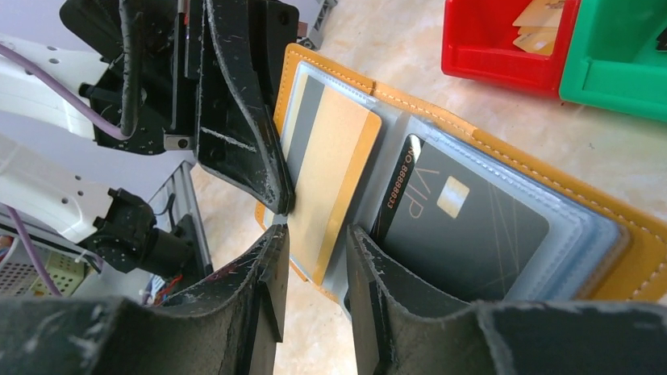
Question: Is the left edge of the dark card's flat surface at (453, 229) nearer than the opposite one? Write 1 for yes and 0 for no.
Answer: 0

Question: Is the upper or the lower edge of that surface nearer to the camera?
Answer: Upper

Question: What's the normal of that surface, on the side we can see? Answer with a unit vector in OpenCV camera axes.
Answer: (-0.76, 0.08, -0.65)

